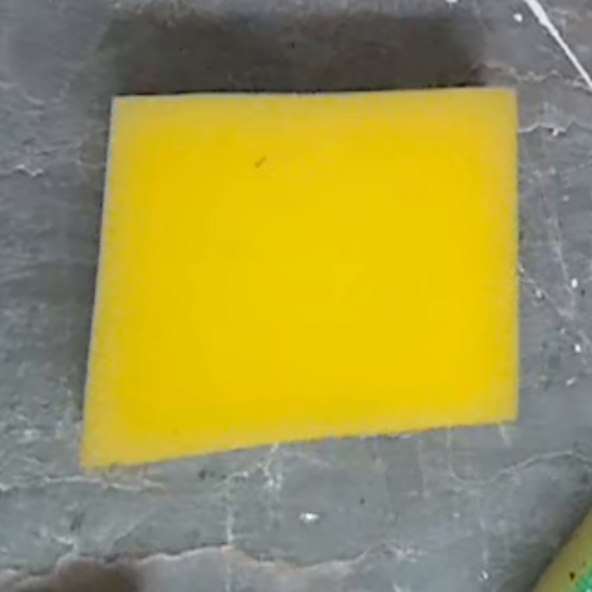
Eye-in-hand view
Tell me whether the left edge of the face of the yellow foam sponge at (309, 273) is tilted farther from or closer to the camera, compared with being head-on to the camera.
Closer.
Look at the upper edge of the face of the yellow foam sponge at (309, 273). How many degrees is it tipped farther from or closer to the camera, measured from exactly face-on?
Closer by 6 degrees.
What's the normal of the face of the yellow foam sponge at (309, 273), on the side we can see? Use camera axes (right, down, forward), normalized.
x=0.15, y=0.12, z=-0.98
